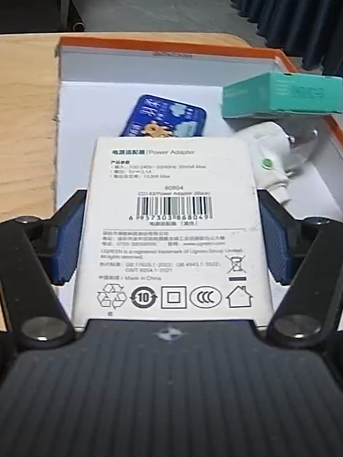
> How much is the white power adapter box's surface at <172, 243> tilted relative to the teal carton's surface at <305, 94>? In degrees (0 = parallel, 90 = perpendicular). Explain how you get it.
Normal (right, down, forward): (-0.02, -0.54, -0.84)
Other normal: (0.25, 0.23, -0.94)
Result: 48°
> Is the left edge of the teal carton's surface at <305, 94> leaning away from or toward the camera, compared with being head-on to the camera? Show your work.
Normal (right, down, forward): (0.25, 0.23, -0.94)
Result: toward
